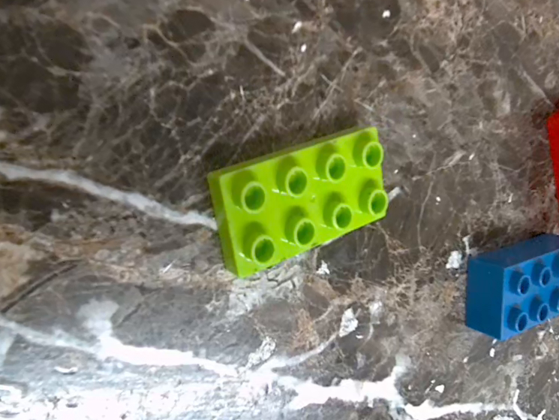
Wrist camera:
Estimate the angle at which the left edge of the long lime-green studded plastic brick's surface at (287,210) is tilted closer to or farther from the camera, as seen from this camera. 34 deg closer
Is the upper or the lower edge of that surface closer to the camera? upper
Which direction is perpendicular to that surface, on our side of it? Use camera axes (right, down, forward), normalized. [0.54, 0.15, -0.83]
